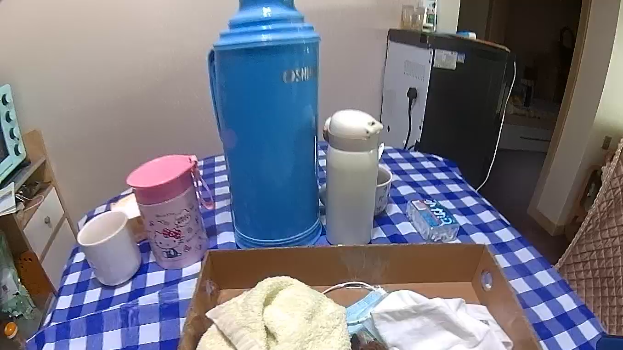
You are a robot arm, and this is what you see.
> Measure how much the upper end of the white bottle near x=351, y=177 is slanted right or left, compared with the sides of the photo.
right by 4 degrees
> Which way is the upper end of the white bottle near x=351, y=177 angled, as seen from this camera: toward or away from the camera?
toward
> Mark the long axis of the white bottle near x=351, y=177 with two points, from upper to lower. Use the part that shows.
x=356, y=109 and x=347, y=245
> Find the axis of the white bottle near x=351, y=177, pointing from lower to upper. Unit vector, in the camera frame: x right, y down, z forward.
x=-0.01, y=-0.89, z=-0.45
